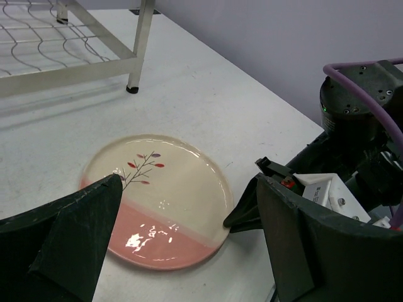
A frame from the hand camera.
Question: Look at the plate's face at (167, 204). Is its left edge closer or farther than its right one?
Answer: Closer

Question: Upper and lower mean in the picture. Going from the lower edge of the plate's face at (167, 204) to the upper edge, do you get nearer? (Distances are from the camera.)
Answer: No

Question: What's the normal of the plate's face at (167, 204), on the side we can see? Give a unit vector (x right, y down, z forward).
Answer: [0.34, -0.67, -0.66]

